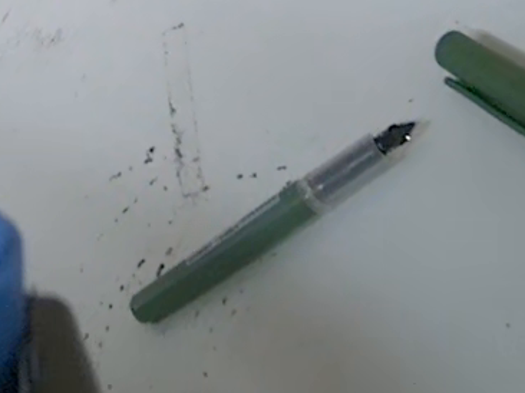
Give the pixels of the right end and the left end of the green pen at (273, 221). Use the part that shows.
(415, 120) and (135, 320)
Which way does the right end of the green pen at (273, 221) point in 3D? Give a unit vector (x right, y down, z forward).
x=0.79, y=-0.56, z=-0.27
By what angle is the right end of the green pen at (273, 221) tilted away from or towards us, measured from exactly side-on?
Towards by 16°
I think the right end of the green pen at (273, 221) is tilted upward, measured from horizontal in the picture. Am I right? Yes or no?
Yes
